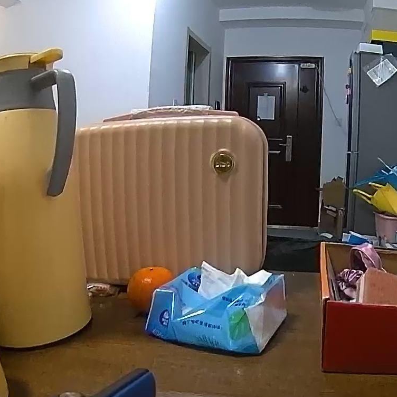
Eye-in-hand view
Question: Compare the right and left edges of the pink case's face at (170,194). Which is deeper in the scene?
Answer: left

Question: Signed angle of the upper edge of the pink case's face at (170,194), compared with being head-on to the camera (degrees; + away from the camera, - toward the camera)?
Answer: -6

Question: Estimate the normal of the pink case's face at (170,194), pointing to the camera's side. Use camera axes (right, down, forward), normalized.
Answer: (-0.23, 0.11, -0.97)

